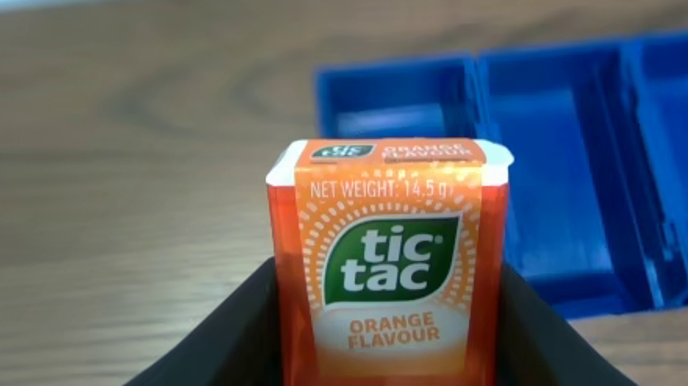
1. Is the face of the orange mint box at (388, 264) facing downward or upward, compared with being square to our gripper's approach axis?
Up
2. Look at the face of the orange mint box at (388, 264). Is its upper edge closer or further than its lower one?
Closer
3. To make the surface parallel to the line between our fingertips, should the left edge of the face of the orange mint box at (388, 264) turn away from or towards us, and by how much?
Turn it away from us by 5 degrees
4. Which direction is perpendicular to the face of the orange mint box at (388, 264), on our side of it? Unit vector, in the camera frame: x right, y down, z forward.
x=-0.05, y=0.39, z=-0.92
